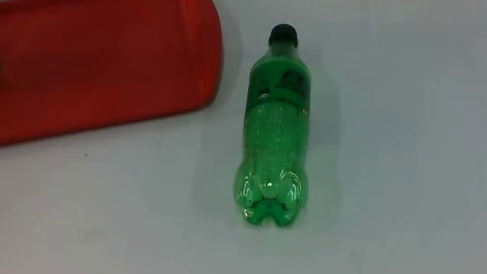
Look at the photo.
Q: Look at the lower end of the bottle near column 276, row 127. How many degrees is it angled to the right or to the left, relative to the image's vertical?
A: 4 degrees left
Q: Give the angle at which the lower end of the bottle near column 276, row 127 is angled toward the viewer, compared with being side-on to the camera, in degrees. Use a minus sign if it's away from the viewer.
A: 43
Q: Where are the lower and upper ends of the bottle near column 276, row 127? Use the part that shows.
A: column 269, row 225 and column 284, row 24
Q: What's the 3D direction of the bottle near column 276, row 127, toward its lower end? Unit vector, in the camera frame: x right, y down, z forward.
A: (-0.09, 0.76, -0.64)
